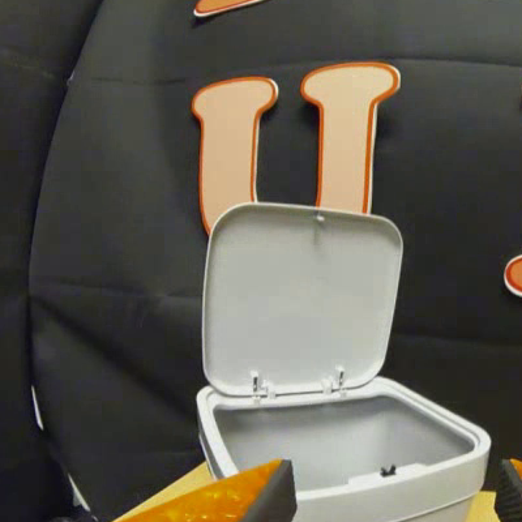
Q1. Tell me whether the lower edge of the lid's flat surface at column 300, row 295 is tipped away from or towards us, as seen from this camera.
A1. away

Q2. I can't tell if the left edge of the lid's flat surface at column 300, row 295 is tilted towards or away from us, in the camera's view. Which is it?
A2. towards

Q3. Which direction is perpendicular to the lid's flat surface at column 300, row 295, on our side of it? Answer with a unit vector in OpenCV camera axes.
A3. (0.28, 0.17, -0.95)

